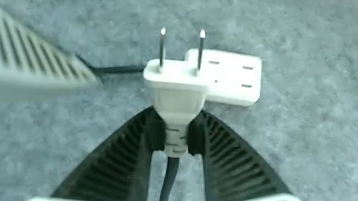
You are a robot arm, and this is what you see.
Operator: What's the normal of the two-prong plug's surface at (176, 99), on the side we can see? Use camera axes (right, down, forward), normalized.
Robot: [-0.04, 0.75, -0.66]
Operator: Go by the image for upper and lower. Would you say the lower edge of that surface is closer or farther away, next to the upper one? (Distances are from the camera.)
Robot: farther away
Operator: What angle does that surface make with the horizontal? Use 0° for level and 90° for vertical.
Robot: 61 degrees
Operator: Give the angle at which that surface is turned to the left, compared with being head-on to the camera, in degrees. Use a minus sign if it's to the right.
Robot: 4
